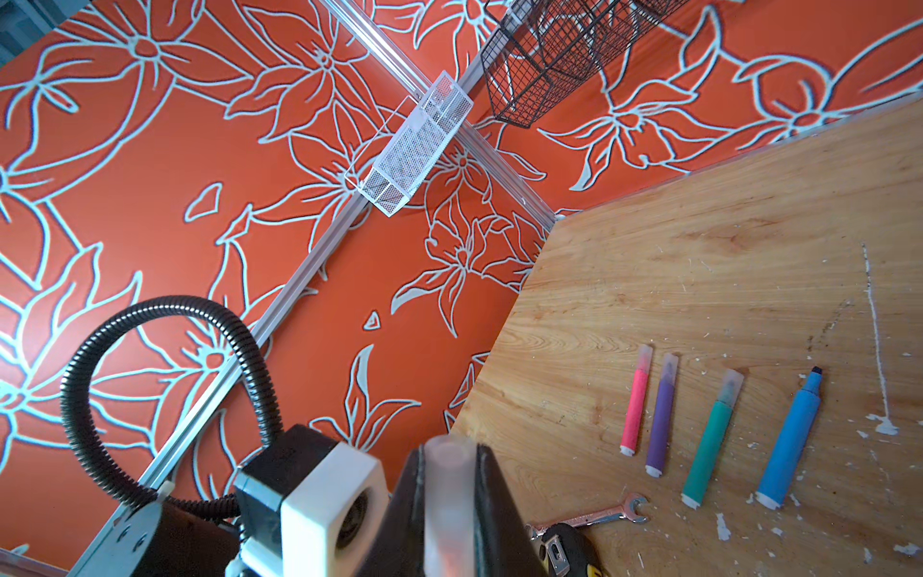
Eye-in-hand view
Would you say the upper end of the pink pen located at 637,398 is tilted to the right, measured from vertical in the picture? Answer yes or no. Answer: yes
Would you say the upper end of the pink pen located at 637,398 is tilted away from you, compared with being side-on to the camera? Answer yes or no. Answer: yes
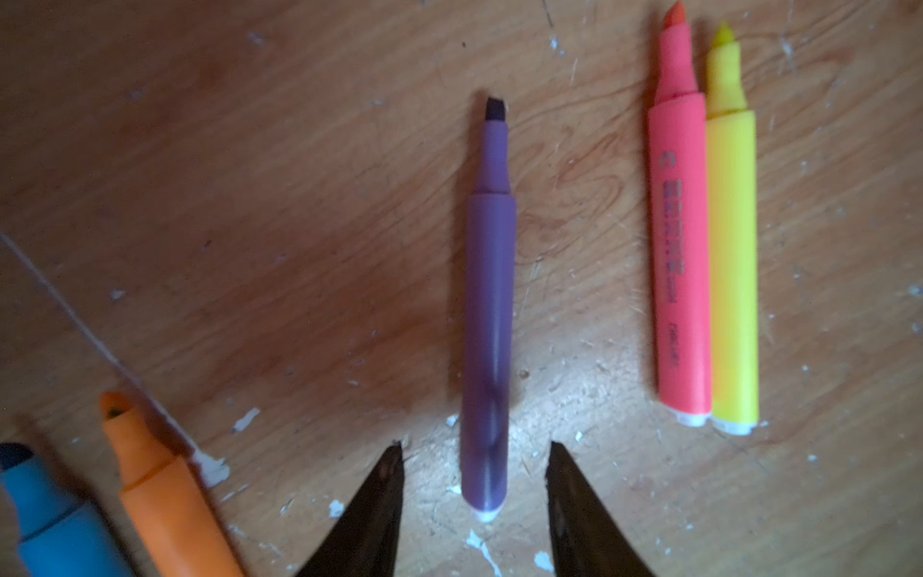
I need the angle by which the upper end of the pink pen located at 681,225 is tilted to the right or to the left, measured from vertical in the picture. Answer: left by 1°
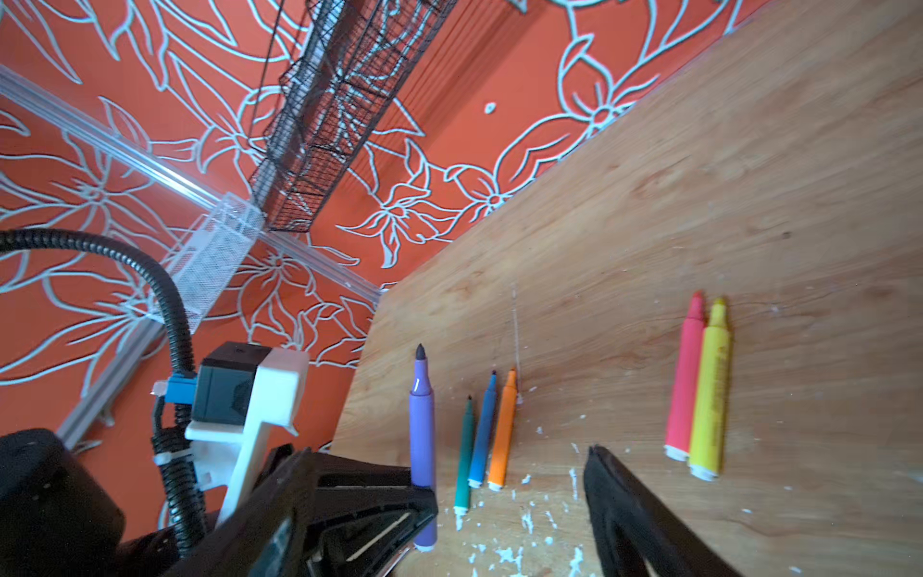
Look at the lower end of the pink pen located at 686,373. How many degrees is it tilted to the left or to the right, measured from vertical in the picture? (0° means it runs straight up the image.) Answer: left by 8°
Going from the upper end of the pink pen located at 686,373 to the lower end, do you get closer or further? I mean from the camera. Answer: closer
